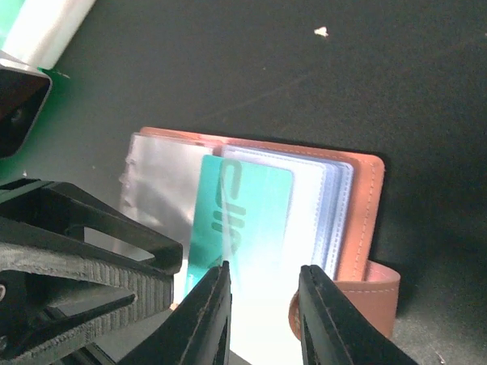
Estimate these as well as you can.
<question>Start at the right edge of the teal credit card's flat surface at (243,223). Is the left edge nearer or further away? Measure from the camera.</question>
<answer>Further away</answer>
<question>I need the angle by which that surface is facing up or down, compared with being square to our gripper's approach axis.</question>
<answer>25° up</answer>
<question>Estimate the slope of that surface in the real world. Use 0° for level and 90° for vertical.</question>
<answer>5°</answer>
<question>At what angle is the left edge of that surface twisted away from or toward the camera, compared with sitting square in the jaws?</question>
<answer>31° away</answer>
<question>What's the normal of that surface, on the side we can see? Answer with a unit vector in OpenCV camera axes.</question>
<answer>[-0.57, 0.05, -0.82]</answer>
